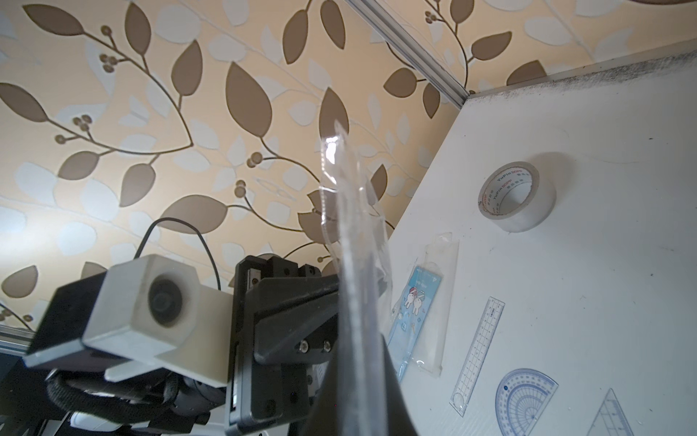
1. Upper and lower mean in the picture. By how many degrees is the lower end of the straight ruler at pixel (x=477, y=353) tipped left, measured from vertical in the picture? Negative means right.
20
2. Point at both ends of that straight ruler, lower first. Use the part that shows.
(x=455, y=412) and (x=496, y=299)
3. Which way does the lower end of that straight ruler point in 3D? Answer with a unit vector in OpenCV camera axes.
(-0.42, 0.90, -0.08)
